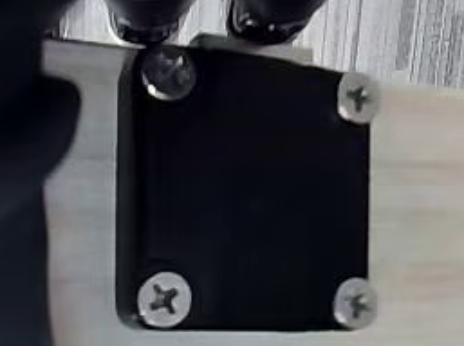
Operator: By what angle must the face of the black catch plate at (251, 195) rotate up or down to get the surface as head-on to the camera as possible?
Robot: Turn it down by 9 deg.
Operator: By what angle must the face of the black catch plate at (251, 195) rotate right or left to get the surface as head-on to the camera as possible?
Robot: Turn it left by 31 deg.
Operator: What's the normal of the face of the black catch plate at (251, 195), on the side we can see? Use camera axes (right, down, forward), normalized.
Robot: [0.48, -0.18, -0.86]
